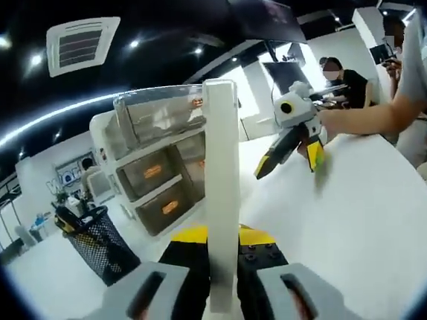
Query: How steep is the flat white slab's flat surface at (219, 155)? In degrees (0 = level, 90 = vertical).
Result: 77°
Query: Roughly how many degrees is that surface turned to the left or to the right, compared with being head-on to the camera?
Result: 5° to the left
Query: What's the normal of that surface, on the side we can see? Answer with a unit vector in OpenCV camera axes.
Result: (-0.13, 0.01, -0.99)
